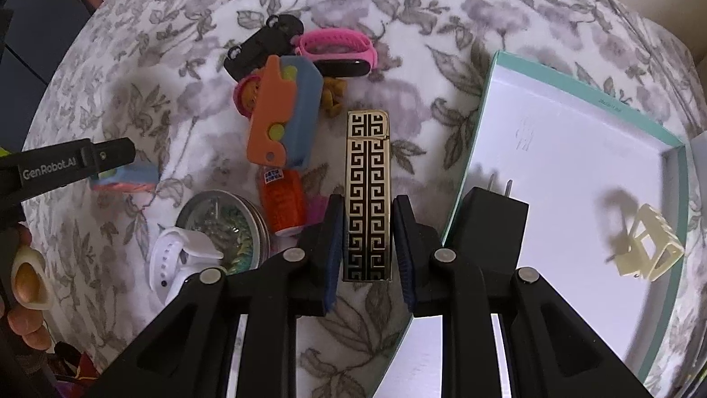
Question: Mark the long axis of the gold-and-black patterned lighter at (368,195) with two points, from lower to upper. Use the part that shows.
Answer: (365,281) and (371,110)

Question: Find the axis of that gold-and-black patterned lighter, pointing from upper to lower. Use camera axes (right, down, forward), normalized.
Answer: x=-0.05, y=0.97, z=-0.25

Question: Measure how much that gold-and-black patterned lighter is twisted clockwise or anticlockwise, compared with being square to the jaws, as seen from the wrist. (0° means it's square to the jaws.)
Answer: clockwise by 3°

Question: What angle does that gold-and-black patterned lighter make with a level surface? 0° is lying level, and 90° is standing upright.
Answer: 5°

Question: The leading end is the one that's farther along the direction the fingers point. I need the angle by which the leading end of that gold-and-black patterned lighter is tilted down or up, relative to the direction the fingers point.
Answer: up by 46°

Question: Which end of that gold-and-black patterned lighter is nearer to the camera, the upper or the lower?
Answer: lower

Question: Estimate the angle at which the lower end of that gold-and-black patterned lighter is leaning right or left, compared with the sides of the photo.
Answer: left by 2°

